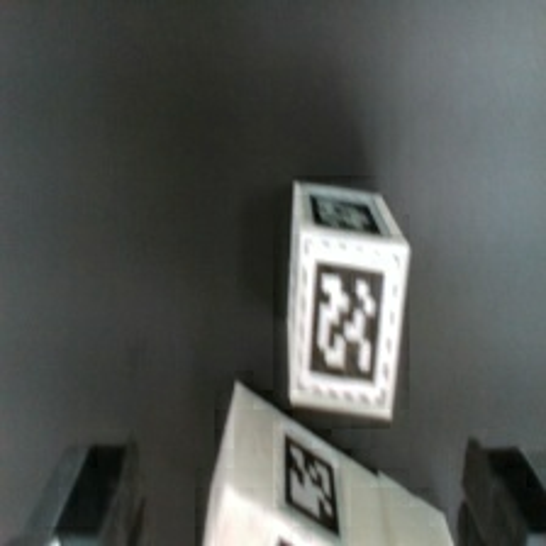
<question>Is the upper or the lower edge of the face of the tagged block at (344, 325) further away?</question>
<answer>lower</answer>
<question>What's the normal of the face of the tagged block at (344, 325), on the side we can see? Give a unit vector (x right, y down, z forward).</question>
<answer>(-0.02, 0.34, -0.94)</answer>
